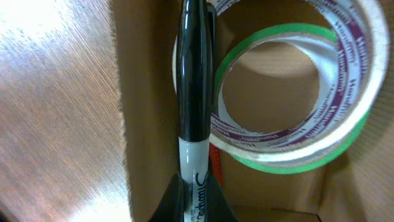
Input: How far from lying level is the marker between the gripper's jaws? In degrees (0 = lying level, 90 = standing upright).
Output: 2 degrees
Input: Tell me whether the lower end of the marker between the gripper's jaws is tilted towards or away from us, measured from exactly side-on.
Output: Away from us
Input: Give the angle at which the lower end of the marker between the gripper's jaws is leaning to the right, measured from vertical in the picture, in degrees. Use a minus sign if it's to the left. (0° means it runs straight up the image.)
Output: -1
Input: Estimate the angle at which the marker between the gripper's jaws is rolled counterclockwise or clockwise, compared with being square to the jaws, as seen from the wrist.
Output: 1 degree clockwise
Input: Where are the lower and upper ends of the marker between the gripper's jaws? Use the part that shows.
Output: 193,221 and 196,0
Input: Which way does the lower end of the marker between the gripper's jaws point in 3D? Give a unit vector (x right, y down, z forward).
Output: (-0.02, 0.97, 0.24)
